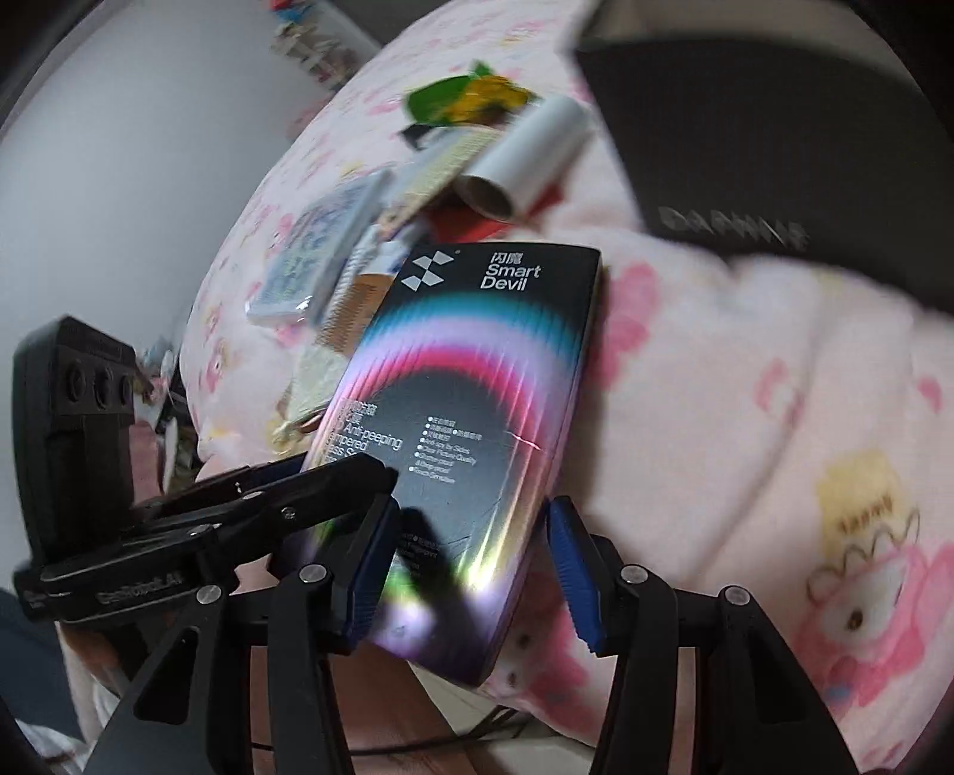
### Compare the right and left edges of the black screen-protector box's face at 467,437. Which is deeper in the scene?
the left edge

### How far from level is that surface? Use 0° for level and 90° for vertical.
15°

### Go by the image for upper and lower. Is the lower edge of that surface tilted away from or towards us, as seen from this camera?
towards us

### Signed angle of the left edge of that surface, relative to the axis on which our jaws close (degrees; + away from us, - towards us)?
17

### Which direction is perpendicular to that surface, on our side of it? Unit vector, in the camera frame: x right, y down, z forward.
(-0.28, -0.42, -0.86)

